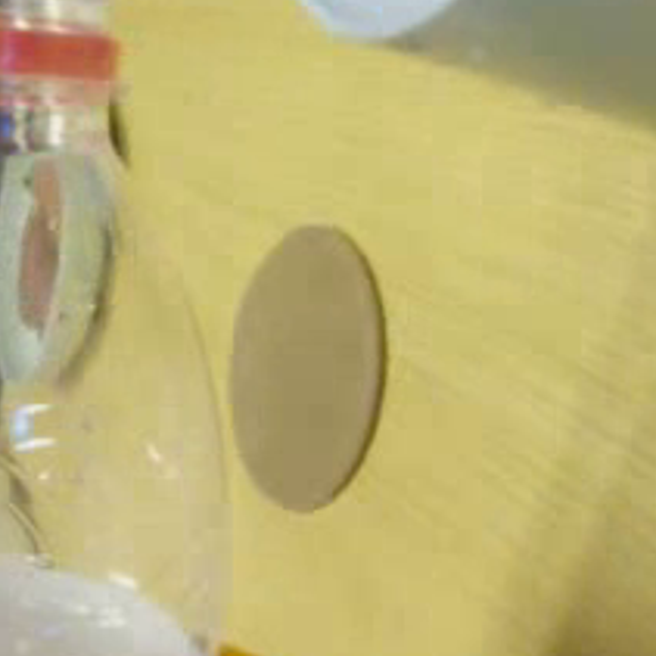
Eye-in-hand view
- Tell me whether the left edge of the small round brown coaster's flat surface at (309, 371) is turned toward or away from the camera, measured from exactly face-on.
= Away from the camera
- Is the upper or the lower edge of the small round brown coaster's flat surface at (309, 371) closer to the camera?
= The lower edge
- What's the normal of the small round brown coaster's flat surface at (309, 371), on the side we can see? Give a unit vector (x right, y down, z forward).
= x=-0.89, y=-0.11, z=-0.45
